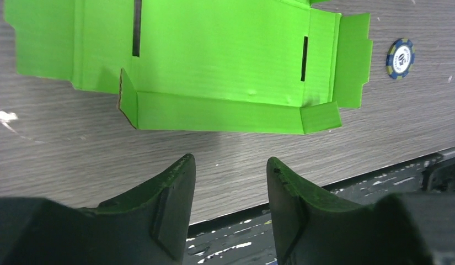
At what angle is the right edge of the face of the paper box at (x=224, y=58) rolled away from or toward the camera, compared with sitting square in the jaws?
away by 24°
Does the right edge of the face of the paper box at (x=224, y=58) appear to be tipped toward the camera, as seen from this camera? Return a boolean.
false
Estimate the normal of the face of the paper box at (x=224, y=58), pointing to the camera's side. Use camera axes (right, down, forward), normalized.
[0.38, 0.18, -0.91]
